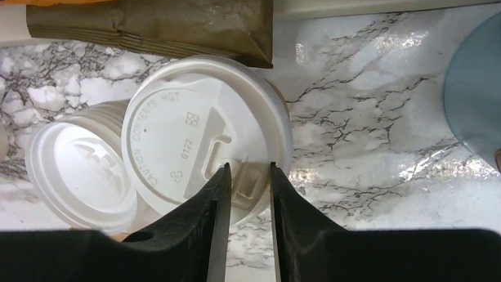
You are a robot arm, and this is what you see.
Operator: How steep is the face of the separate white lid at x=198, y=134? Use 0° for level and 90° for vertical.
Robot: 1°
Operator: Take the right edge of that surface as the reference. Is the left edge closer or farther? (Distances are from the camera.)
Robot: farther
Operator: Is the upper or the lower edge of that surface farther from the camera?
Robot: lower
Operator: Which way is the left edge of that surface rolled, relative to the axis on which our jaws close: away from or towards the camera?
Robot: away
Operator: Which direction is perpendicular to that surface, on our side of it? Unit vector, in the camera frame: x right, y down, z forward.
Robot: [-0.30, 0.26, -0.92]
